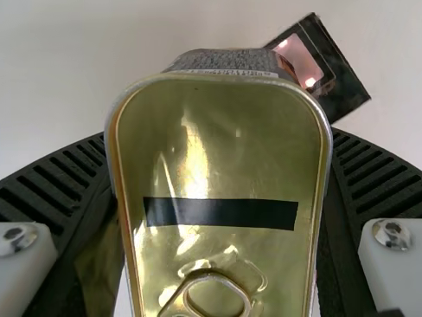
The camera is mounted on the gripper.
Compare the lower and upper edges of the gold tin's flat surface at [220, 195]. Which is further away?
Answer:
the lower edge
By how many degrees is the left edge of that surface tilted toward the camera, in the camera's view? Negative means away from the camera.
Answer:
-5
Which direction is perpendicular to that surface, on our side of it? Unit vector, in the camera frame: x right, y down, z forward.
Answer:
x=-0.10, y=0.40, z=-0.91
